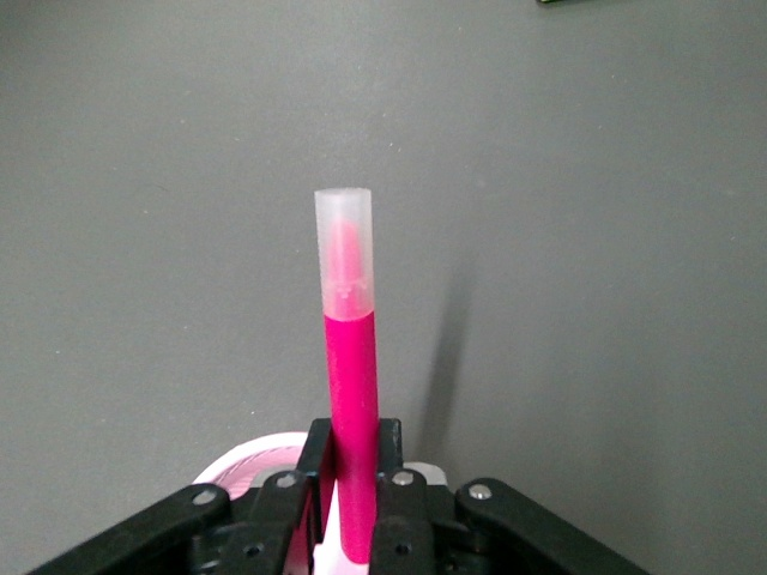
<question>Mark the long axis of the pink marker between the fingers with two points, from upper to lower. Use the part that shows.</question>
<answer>(x=342, y=188) and (x=359, y=563)</answer>
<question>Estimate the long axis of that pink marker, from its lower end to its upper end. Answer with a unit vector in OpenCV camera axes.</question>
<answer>[-0.02, -0.95, -0.30]</answer>
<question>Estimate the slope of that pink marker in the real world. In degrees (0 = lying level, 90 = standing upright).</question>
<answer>40°</answer>
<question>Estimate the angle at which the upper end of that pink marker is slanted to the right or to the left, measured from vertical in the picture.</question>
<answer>3° left</answer>
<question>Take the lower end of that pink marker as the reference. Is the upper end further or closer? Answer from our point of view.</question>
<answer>closer</answer>
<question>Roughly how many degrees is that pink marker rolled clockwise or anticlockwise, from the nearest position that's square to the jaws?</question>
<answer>0°</answer>
